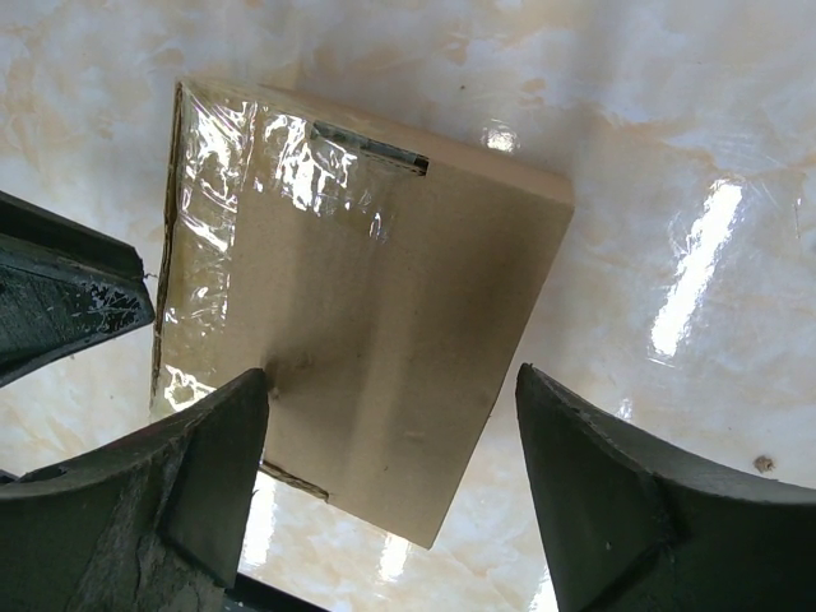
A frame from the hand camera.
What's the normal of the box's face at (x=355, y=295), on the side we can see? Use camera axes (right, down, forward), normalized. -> x=-0.27, y=0.31, z=-0.91
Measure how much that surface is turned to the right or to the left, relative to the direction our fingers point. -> To the left by 19°
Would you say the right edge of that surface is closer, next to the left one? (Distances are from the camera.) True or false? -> True
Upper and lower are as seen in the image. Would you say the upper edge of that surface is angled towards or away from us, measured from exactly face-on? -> Towards us
